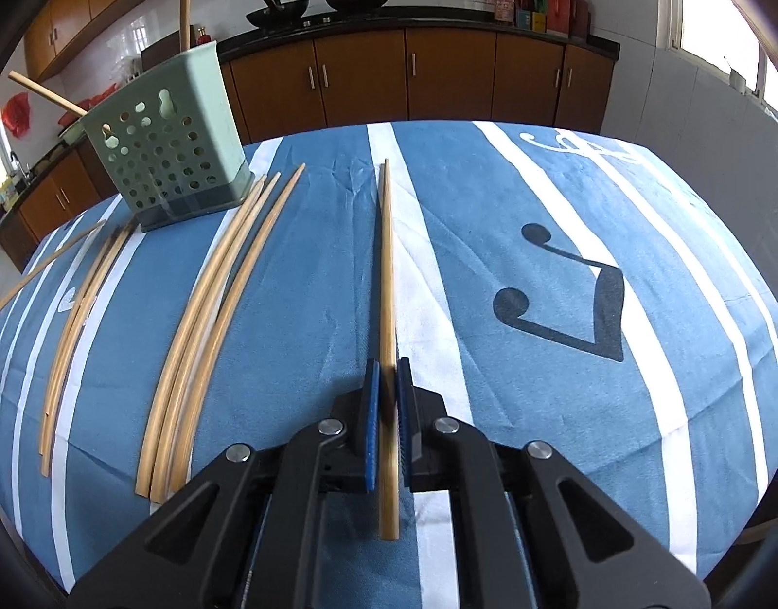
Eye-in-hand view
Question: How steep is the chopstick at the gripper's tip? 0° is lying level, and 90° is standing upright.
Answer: 1 degree

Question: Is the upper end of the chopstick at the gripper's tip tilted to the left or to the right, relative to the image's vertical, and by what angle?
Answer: 1 degree left

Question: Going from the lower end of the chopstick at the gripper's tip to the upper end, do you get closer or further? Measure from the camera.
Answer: further

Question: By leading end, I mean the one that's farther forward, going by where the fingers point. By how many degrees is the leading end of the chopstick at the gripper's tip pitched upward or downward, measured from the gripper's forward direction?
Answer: 36 degrees up

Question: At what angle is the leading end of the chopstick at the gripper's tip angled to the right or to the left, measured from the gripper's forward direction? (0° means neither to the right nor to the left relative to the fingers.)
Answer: 1 degree left

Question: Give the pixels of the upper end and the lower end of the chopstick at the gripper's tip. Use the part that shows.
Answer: (386, 159) and (389, 540)

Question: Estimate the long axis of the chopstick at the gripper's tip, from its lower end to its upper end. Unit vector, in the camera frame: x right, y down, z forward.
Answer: x=-0.01, y=-0.80, z=0.60

